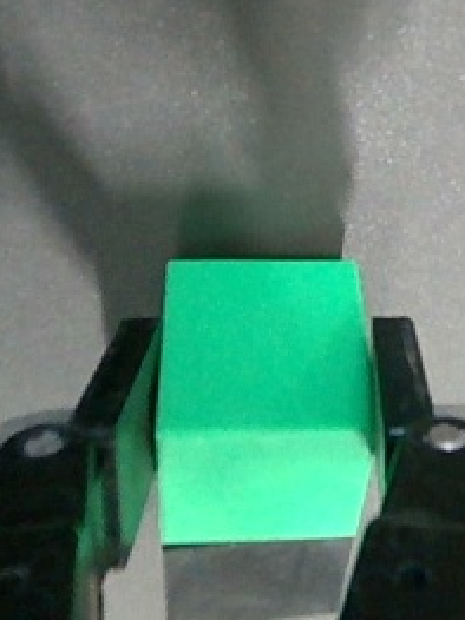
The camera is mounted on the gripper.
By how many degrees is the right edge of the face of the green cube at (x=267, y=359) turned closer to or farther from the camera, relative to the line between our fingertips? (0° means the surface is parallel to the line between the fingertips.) 4 degrees farther from the camera
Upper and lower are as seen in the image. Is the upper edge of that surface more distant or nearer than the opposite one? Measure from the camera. More distant
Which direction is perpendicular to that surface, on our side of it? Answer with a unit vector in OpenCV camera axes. x=-0.01, y=-0.69, z=-0.72
